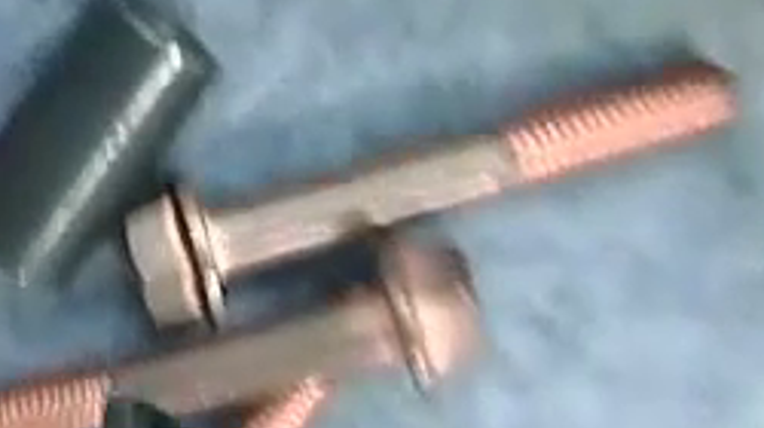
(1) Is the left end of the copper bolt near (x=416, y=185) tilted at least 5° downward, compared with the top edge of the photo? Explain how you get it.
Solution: Ends: left (x=134, y=268); right (x=736, y=90)
Result: Yes
